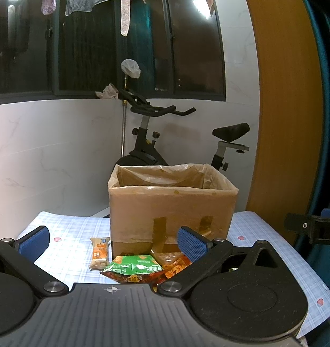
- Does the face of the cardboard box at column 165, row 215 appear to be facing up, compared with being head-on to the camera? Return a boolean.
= false
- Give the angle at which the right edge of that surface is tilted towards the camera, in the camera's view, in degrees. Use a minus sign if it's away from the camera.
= -8
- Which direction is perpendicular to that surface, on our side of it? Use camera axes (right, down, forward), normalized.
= x=0.12, y=0.31, z=-0.94
